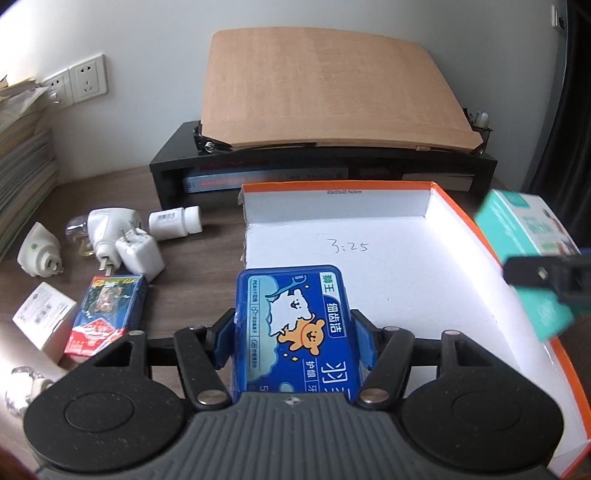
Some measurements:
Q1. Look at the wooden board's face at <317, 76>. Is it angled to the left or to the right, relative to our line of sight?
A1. Right.

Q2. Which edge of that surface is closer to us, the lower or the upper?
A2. Lower.

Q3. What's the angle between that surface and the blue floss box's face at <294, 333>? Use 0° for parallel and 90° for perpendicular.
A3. 27°.

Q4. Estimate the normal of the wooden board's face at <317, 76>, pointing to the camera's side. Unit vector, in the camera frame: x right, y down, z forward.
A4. x=0.09, y=-0.28, z=-0.96

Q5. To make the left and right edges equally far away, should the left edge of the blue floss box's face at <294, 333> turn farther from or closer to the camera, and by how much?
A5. 0°.

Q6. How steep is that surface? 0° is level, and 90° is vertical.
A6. 8°.

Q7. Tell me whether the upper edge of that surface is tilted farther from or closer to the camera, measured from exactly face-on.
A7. Farther.

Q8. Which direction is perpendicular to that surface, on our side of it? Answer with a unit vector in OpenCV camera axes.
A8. x=0.00, y=-0.68, z=-0.74

